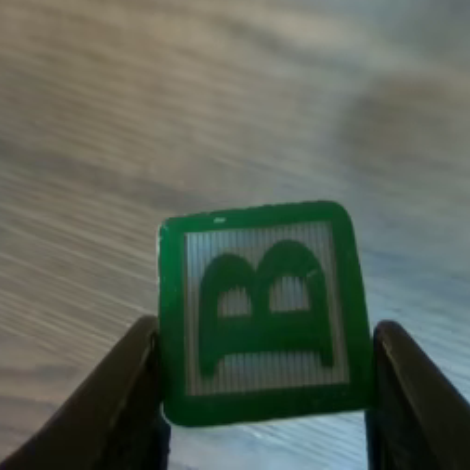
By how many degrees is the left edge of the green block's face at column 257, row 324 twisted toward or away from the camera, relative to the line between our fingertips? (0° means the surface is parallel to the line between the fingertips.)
1° away from the camera
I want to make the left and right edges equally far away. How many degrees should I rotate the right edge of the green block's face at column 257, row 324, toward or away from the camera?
turn it 3° away from the camera
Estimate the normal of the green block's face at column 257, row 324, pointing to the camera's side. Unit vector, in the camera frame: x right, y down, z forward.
(-0.08, -0.14, -0.99)
